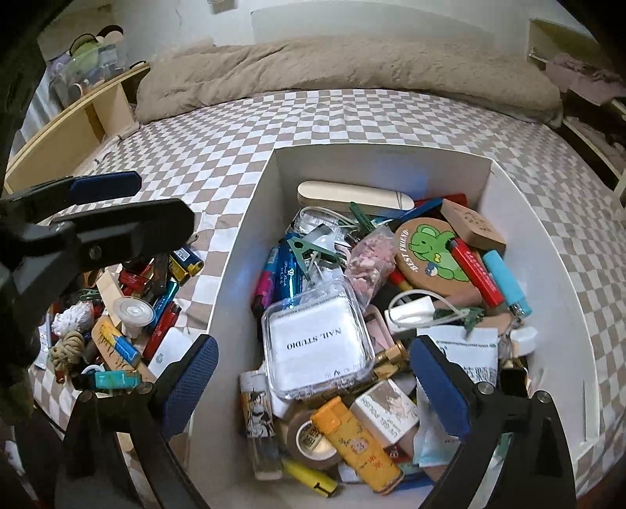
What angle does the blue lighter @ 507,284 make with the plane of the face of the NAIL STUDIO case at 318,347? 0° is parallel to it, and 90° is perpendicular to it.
7°
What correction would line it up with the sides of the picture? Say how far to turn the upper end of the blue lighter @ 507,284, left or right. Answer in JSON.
{"turn": "right", "degrees": 30}
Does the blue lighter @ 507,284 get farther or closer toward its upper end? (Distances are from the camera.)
Farther
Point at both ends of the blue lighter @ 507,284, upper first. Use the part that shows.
487,251 and 525,317
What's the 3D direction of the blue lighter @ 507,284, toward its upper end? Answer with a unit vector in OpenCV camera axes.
[0.03, -0.64, 0.77]
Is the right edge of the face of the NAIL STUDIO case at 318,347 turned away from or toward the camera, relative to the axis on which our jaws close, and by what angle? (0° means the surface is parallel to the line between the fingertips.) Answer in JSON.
{"direction": "toward", "degrees": 21}
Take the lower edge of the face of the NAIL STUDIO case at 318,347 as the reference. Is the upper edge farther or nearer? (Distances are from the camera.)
Farther
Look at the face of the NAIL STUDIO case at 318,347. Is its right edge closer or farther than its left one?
Closer
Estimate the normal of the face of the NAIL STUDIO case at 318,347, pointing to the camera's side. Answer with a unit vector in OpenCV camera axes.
[-0.36, -0.64, -0.68]
